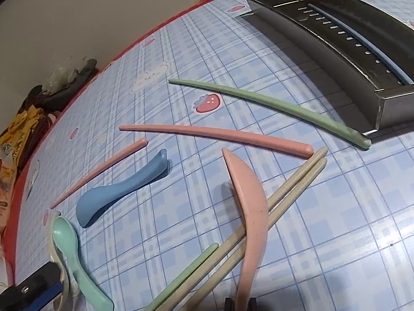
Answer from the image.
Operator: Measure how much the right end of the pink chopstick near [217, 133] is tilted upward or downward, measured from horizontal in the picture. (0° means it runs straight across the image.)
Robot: Downward by 7 degrees.
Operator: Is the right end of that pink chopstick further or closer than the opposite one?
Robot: Closer.
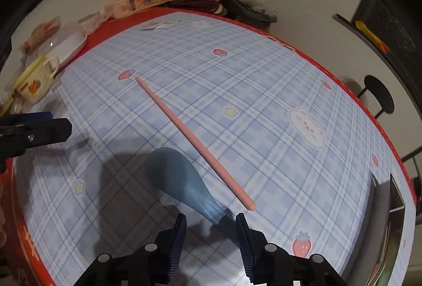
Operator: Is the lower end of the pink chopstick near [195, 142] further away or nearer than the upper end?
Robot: Nearer.
